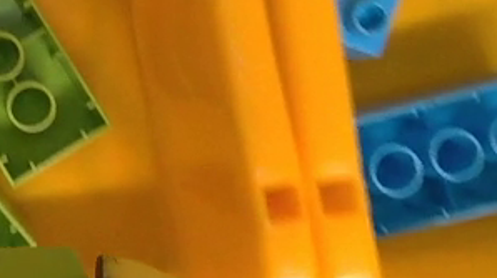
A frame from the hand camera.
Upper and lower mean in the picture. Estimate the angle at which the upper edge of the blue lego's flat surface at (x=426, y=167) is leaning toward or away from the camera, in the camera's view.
0 deg
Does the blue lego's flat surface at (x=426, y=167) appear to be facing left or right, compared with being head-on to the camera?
right
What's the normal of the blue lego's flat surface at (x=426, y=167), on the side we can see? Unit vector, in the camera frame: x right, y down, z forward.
x=0.35, y=-0.03, z=-0.94
